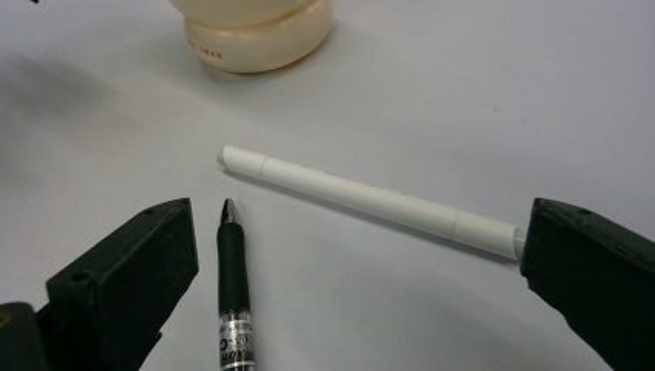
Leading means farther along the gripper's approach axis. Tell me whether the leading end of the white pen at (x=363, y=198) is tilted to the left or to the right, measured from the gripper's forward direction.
left
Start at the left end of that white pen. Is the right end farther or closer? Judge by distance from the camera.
closer
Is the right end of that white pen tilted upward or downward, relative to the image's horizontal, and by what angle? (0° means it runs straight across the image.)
down by 17 degrees
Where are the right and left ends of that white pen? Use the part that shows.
(x=524, y=246) and (x=218, y=154)
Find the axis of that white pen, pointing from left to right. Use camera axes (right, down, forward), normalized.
(0.91, 0.27, -0.33)
